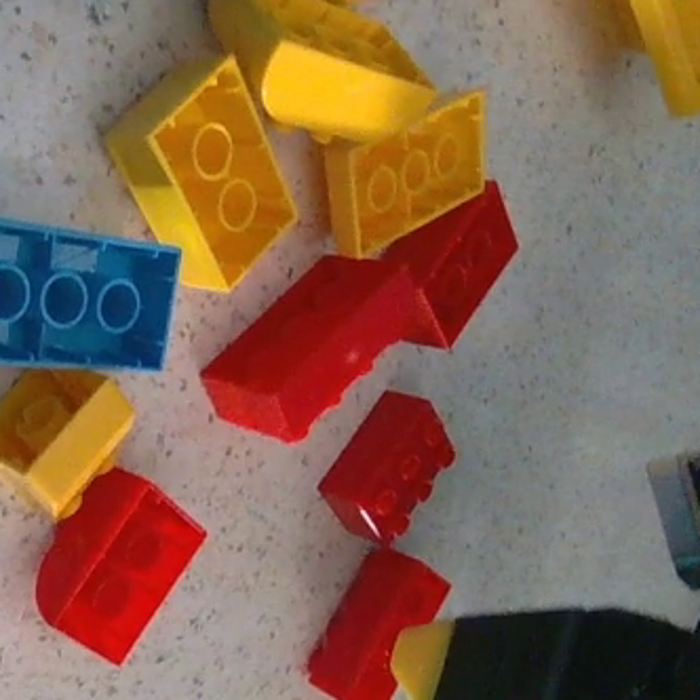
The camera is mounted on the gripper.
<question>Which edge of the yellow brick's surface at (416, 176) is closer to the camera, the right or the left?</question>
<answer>left</answer>
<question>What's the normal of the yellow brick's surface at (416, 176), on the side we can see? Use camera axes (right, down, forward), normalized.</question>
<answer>x=0.76, y=0.19, z=-0.62</answer>
